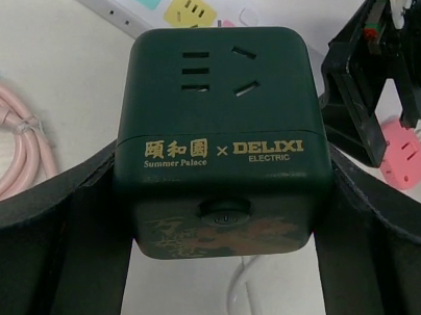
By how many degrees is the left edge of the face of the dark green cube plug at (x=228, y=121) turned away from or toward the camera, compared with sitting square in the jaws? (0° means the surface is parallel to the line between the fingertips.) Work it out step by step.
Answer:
Normal (right, down, forward): (-0.05, -0.48, -0.87)
Line between the fingertips: (1.00, 0.02, -0.09)
Result: Toward by 1 deg.
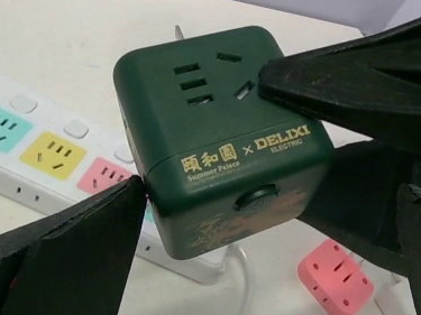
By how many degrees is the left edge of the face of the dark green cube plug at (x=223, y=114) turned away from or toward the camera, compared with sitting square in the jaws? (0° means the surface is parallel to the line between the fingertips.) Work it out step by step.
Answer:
Normal (right, down, forward): (0.01, -0.46, -0.89)
Line between the fingertips: (0.98, 0.01, -0.18)
Result: Toward by 9 deg.
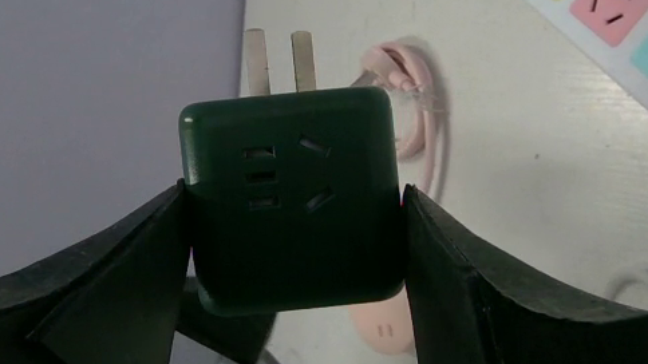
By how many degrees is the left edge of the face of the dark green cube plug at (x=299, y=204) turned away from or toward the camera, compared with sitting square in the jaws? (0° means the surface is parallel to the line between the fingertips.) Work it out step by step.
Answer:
Normal (right, down, forward): (0.03, 0.10, -0.99)
Line between the fingertips: (1.00, 0.00, 0.00)
Result: Toward by 2 deg.
